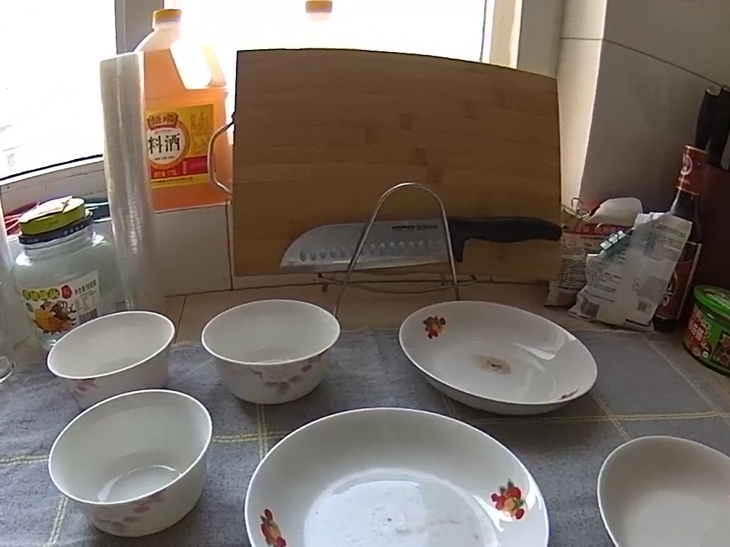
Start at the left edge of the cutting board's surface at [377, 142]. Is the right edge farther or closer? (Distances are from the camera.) farther
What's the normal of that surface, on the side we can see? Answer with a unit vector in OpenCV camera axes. x=0.17, y=-0.01, z=-0.99
